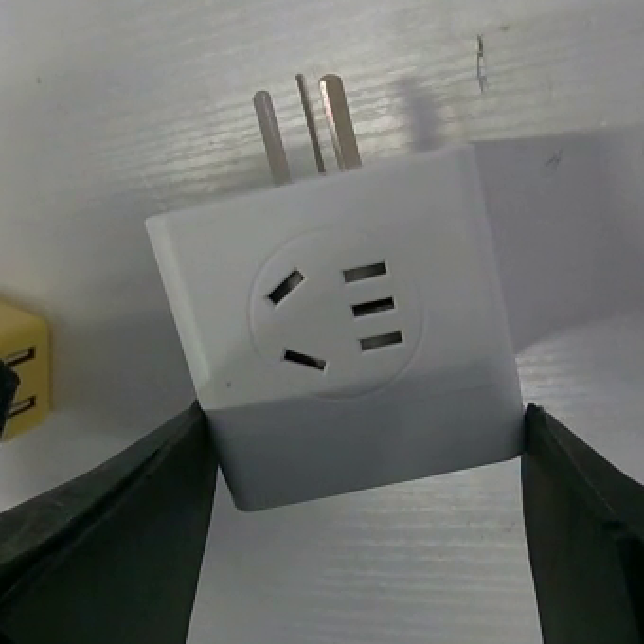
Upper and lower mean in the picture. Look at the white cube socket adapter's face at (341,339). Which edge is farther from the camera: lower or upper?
the lower edge
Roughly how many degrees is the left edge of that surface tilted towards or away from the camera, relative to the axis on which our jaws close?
1 degree towards the camera
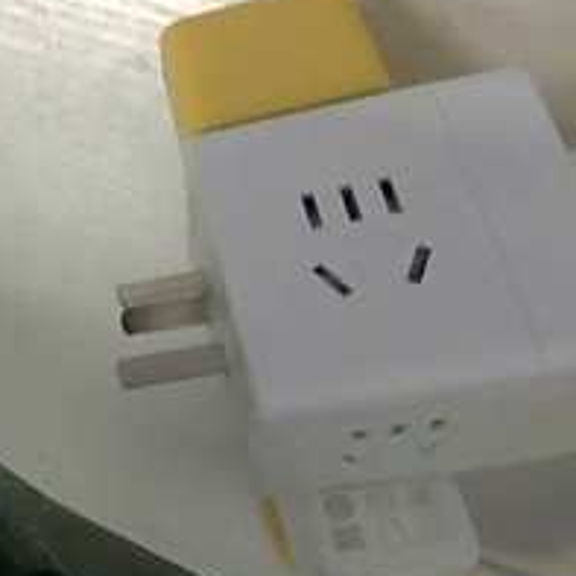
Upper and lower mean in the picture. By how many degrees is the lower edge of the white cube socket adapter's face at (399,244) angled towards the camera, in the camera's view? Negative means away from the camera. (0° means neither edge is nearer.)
28
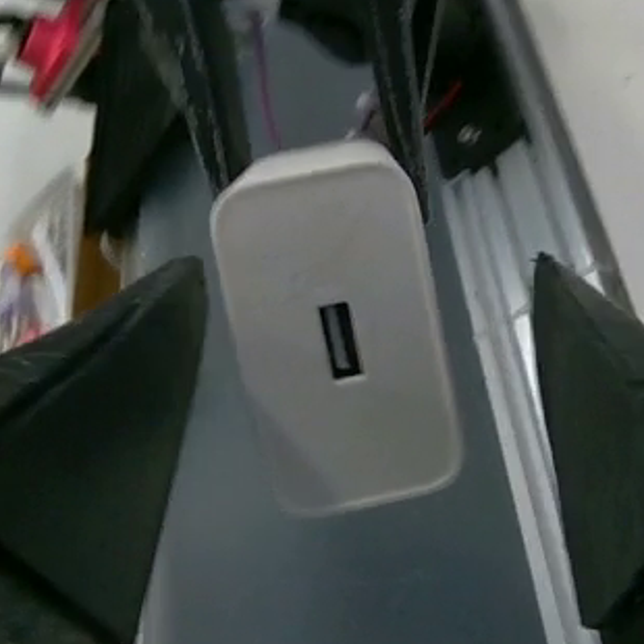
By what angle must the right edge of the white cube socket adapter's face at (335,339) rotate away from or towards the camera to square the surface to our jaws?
turn it 5 degrees towards the camera
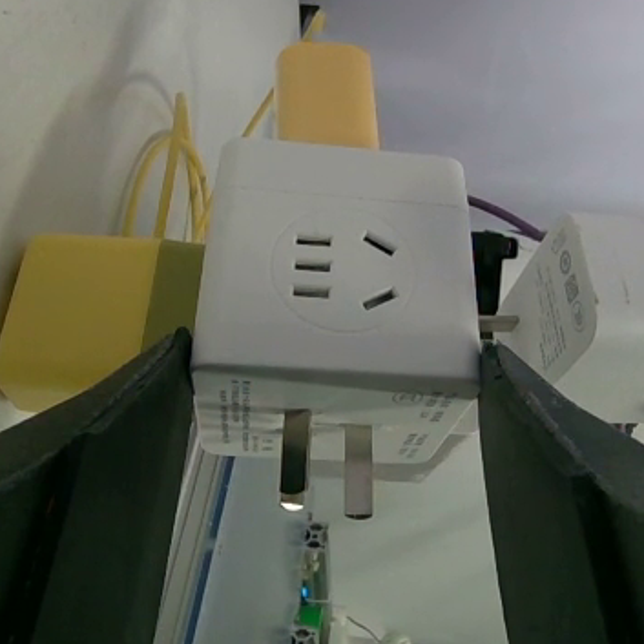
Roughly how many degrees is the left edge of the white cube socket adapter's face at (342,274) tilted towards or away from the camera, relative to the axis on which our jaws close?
8 degrees towards the camera
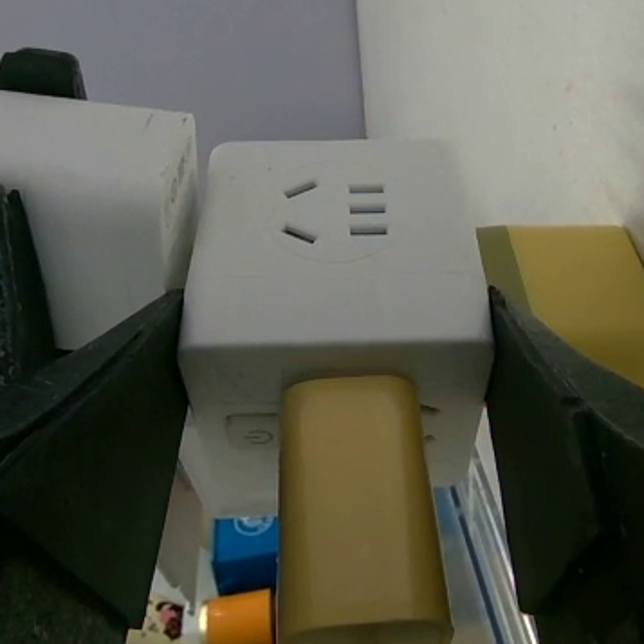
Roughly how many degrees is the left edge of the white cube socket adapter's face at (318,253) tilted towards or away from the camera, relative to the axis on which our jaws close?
1 degree towards the camera
